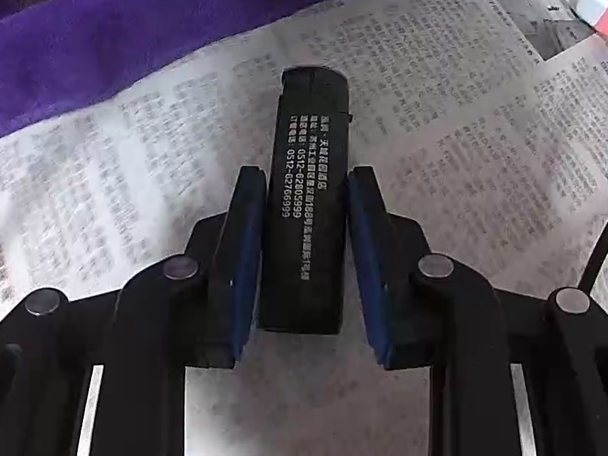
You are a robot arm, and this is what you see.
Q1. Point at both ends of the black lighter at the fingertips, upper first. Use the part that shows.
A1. <316, 66> and <296, 332>

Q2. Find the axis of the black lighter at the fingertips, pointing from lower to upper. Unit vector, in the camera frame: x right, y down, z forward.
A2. (0.08, -0.98, 0.16)

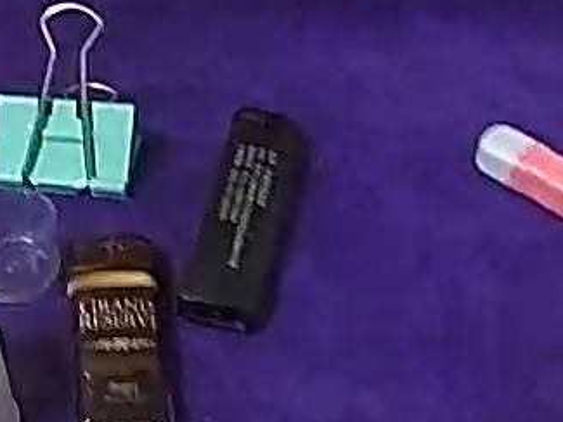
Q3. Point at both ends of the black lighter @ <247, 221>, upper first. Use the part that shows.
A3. <275, 112> and <219, 330>

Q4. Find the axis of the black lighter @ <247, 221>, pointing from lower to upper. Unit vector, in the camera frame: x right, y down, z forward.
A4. (0.16, -0.71, 0.69)

